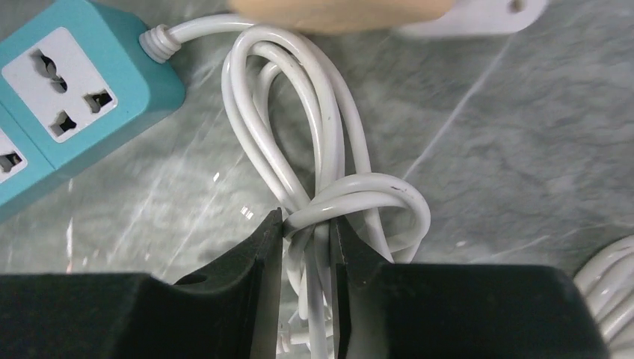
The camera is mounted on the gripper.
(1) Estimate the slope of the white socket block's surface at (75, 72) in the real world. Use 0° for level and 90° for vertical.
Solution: 1°.
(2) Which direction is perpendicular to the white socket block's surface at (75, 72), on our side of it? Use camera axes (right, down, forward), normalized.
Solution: (-0.05, 0.27, -0.96)
